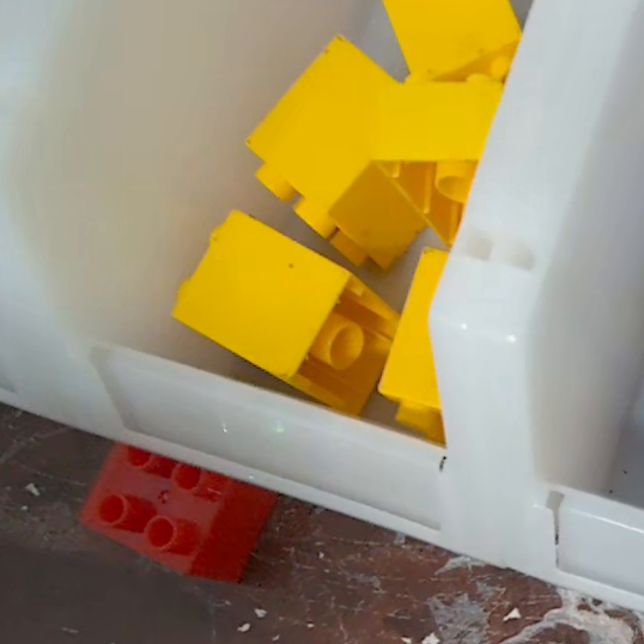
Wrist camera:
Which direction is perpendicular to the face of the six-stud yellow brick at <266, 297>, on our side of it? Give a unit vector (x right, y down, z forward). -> [-0.51, -0.35, -0.79]
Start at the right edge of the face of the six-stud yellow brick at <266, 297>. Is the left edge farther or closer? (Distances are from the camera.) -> farther
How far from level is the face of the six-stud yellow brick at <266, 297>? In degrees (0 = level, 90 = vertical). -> 1°
